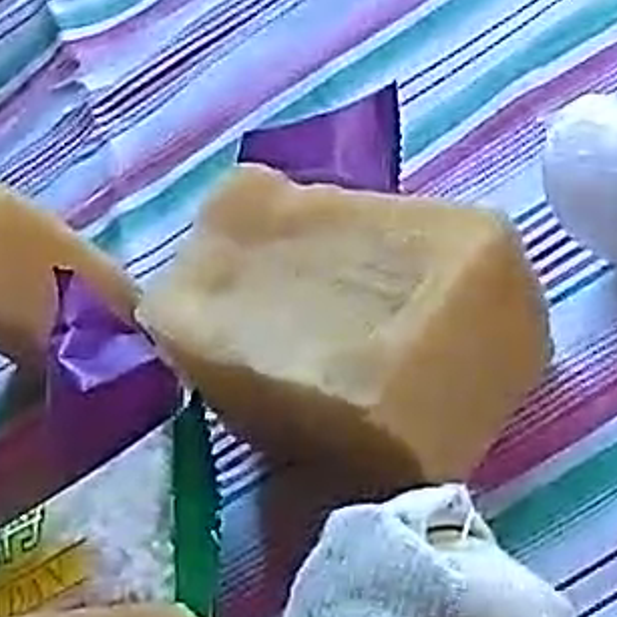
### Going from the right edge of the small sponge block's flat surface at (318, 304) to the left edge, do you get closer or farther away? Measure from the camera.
farther away

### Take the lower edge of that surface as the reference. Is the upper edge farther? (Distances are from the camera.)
yes

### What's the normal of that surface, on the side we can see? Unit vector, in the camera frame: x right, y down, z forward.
[-0.40, -0.56, -0.72]

